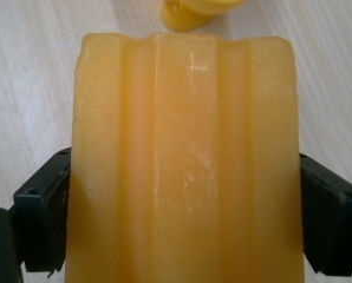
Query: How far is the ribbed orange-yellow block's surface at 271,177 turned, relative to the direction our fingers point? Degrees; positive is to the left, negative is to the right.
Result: 1
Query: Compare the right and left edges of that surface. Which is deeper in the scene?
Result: Right
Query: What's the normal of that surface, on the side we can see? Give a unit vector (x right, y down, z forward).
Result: [0.08, -0.09, -0.99]
